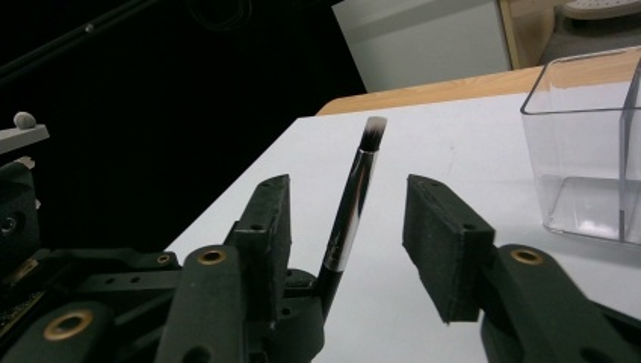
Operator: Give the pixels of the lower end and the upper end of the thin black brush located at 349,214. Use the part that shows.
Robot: 318,315 and 378,116
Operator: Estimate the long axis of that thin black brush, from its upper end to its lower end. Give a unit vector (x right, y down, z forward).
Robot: (-0.23, 0.89, 0.38)
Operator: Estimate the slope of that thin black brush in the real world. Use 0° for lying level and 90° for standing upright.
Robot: 48 degrees
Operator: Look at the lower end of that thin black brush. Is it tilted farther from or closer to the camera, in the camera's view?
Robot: farther from the camera
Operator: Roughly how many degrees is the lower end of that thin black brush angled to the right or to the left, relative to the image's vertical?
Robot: to the left by 17 degrees
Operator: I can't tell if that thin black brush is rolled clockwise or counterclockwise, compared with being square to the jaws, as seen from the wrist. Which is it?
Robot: clockwise
